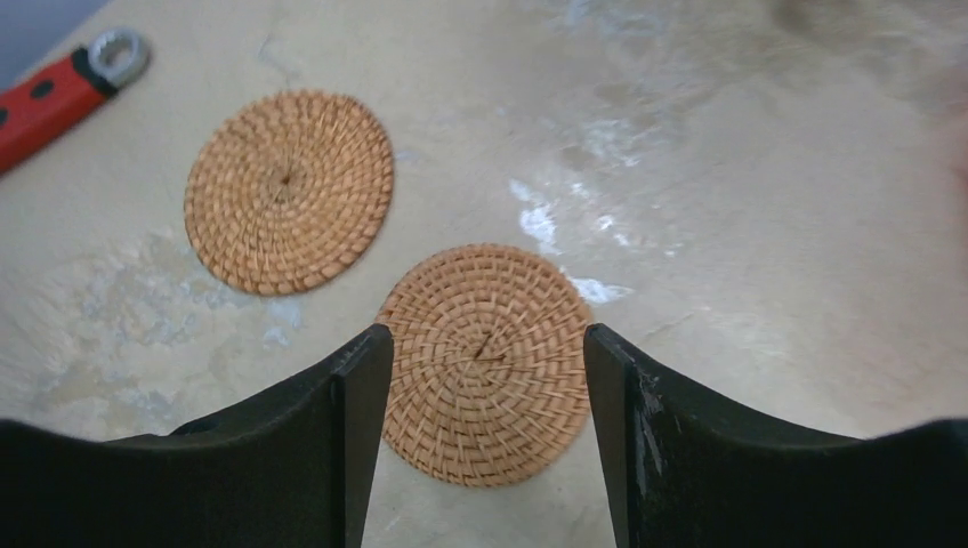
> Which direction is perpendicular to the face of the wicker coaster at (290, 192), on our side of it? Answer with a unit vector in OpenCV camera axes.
[-0.16, -0.27, -0.95]
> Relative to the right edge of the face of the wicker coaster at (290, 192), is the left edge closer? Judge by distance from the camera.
no
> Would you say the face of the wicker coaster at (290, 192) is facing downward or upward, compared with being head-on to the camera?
up
